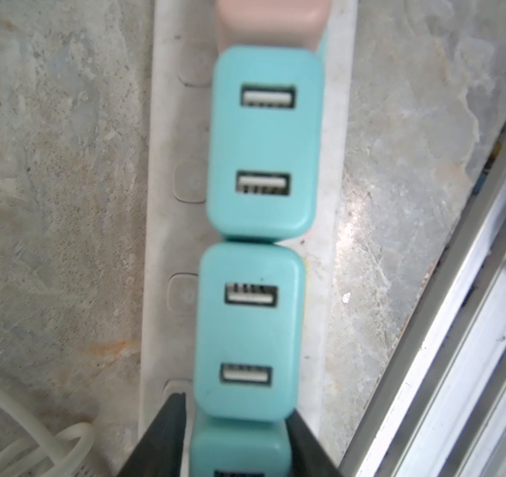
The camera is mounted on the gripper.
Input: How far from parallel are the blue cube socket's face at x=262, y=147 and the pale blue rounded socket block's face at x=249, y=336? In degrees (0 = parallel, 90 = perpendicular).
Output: 1°
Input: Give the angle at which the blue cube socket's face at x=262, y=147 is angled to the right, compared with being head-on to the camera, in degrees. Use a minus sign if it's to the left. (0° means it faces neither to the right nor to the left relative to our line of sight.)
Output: 5
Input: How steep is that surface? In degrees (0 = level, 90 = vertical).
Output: 1°
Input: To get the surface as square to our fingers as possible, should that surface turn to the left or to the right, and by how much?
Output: Turn it to the right by 2°
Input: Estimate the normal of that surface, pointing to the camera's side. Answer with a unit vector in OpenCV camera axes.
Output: [0.06, 0.00, -1.00]
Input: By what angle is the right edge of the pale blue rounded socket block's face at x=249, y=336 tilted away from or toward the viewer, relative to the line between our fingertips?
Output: Toward the viewer by 3°
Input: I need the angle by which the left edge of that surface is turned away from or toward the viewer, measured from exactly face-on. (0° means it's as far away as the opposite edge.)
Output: Toward the viewer by 2°
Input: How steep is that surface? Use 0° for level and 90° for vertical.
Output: 2°
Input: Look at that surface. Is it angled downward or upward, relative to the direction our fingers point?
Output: Upward
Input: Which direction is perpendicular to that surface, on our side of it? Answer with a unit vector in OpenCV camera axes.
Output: [0.04, -0.01, -1.00]
